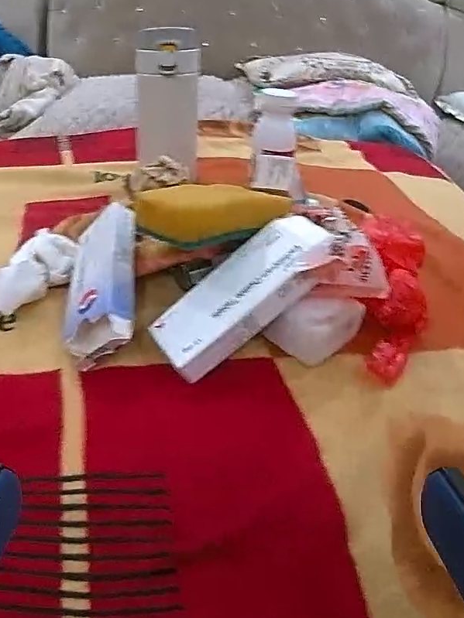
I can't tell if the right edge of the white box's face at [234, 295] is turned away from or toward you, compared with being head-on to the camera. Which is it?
toward
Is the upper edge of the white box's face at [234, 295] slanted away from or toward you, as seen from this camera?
away
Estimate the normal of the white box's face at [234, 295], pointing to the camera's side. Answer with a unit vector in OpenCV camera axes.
(-0.34, -0.52, -0.79)
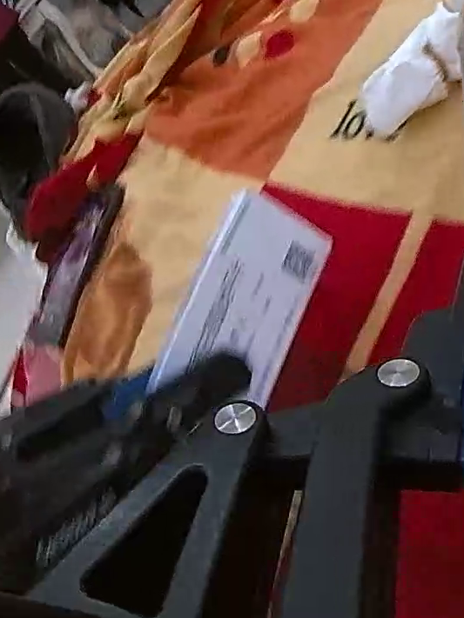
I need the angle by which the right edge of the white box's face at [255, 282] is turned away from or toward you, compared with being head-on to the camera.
away by 18 degrees
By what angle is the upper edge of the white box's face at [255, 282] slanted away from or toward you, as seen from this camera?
toward by 1 degree
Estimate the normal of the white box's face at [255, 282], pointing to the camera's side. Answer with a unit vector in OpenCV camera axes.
(0.26, 0.06, -0.96)
